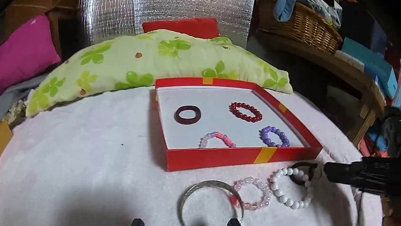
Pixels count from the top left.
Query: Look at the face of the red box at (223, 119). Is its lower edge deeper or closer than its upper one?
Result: Closer
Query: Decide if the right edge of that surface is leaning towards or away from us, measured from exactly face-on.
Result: Away
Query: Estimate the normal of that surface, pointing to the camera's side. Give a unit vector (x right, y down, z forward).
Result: (0.11, -0.87, -0.48)
